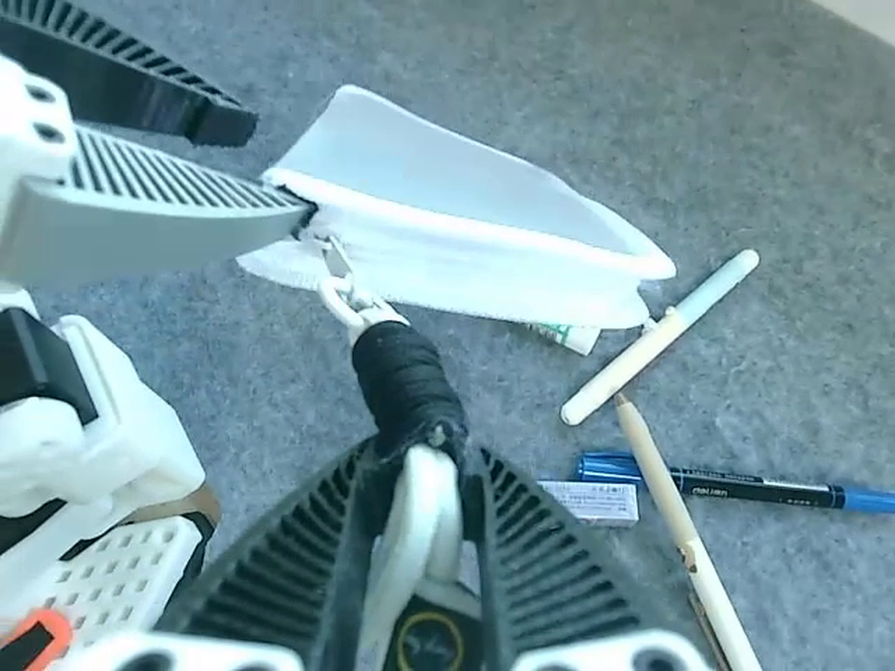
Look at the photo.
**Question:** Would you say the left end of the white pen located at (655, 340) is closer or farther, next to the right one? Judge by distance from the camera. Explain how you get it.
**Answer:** Ends: left (563, 421); right (755, 251)
Axis, right to left (right, down, forward): [-0.76, 0.58, -0.30]
Result: Closer

